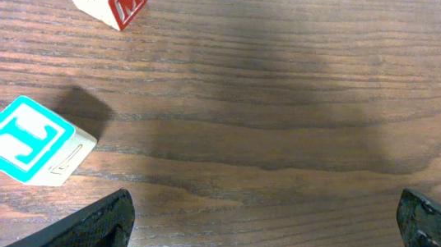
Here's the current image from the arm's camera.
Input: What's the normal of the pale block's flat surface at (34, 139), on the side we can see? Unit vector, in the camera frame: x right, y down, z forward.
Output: (0.09, -0.25, -0.96)
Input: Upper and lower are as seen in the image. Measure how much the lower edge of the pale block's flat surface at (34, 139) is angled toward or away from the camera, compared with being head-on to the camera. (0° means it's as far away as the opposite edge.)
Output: toward by 13°
